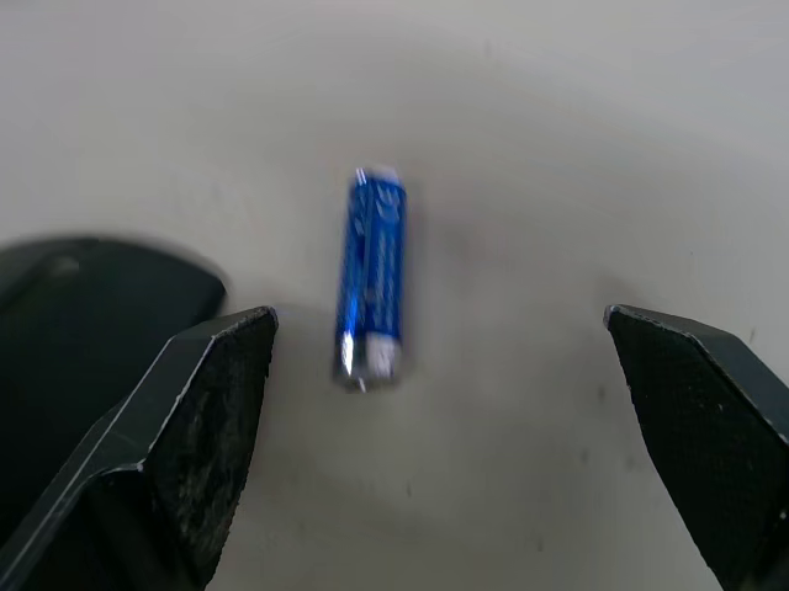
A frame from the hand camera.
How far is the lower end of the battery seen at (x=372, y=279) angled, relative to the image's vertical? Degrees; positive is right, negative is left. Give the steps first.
Ends: lower (x=367, y=391); upper (x=377, y=167)
Result: -3
